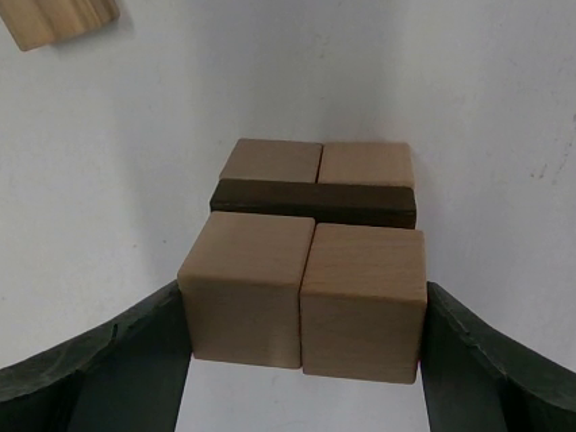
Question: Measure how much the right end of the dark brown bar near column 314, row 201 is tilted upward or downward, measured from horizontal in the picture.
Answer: 4 degrees down

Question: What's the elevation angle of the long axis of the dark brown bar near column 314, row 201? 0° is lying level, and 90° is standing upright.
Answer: 2 degrees

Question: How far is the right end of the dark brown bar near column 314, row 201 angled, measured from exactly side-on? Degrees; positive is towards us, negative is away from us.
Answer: 6

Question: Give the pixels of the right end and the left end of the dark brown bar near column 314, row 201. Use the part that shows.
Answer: column 416, row 209 and column 210, row 193

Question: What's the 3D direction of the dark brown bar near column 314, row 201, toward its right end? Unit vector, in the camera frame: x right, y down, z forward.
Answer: [0.99, 0.08, -0.14]

